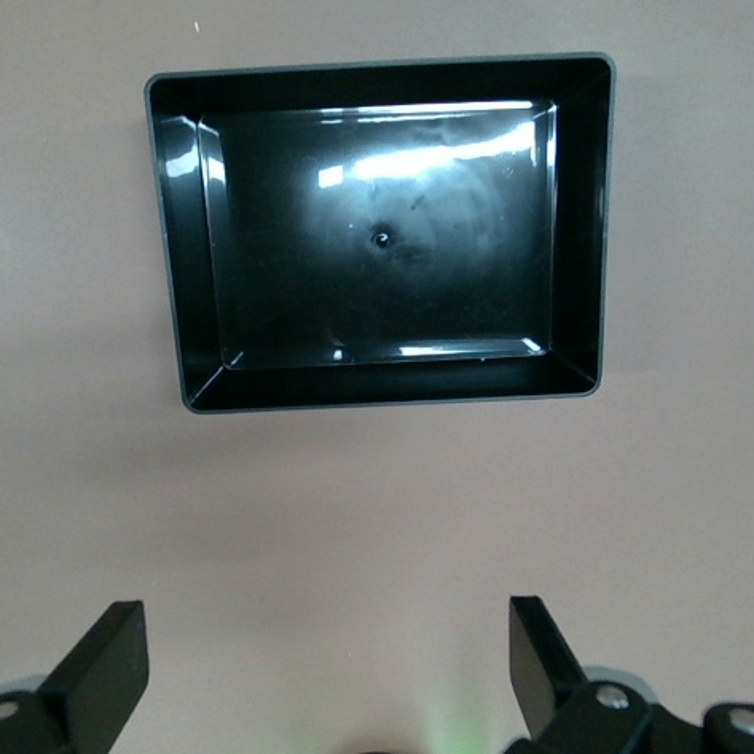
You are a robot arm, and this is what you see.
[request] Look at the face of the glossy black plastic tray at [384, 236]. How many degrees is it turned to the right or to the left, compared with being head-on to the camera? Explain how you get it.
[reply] Normal (right, down, forward): x=0.02, y=0.25, z=-0.97
Result: To the right by 2°.
